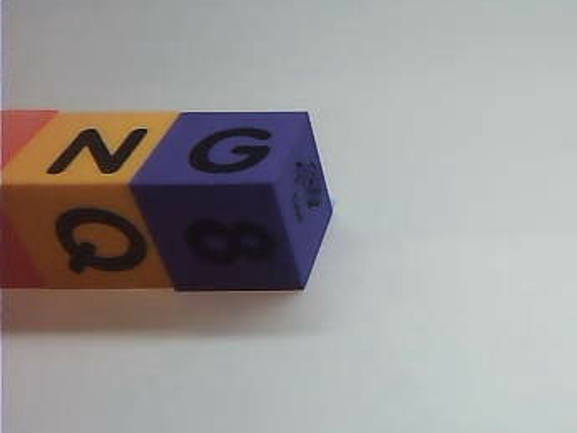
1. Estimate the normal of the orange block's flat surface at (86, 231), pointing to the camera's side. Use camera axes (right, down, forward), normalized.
(-0.26, 0.61, -0.75)
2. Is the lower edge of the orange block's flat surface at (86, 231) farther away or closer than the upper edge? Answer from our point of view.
Farther away.
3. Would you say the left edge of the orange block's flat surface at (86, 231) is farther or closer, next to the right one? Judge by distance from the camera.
Farther.
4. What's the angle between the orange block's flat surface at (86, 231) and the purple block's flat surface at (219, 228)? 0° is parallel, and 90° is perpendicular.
2 degrees.
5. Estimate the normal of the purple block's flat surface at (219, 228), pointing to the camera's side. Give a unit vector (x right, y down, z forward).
(-0.24, 0.60, -0.76)
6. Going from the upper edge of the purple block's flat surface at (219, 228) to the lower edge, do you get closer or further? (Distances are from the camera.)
Further.
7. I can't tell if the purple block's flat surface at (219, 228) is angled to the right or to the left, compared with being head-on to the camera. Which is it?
Left.
